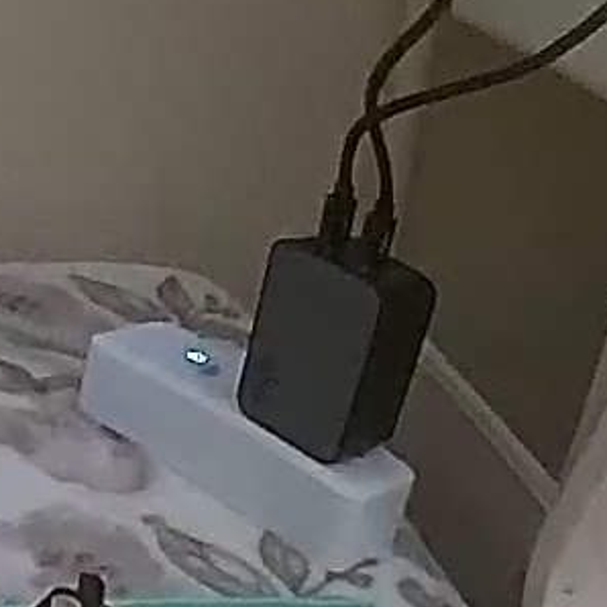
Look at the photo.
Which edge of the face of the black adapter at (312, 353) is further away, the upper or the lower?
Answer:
the lower edge
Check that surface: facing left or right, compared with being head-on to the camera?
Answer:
left
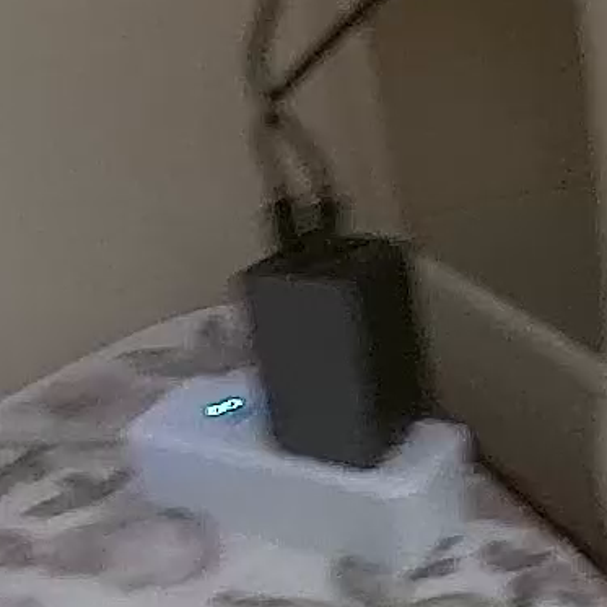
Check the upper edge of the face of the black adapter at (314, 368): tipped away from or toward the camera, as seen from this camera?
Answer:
toward
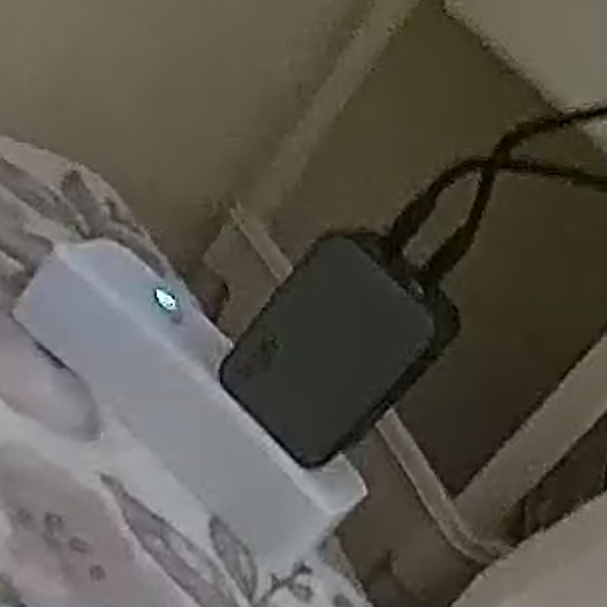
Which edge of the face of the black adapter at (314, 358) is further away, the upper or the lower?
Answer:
the lower edge
